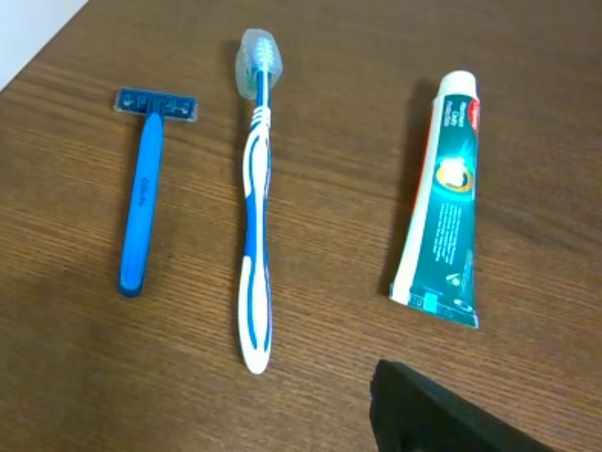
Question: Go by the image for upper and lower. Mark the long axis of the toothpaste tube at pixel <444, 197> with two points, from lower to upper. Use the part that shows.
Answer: <427, 318> and <462, 70>

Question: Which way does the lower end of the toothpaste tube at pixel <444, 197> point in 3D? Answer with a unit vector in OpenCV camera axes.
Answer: (-0.23, 0.83, -0.51)

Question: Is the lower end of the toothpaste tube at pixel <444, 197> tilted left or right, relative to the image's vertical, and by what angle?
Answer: Left by 8°

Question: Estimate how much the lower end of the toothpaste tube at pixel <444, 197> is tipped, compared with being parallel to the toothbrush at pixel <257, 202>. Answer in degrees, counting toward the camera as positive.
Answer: 5

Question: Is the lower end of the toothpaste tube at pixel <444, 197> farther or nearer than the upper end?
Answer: Nearer

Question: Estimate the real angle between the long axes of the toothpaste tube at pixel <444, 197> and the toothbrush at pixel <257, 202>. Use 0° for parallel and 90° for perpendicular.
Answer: 14°

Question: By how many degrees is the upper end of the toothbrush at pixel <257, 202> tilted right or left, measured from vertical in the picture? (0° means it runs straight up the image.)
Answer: Right by 1°

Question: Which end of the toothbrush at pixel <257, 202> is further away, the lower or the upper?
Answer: The upper end

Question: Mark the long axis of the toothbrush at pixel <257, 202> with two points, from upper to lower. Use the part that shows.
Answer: <259, 29> and <253, 372>

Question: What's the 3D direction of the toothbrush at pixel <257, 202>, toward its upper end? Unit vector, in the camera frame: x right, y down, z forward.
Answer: (-0.02, -0.87, 0.49)

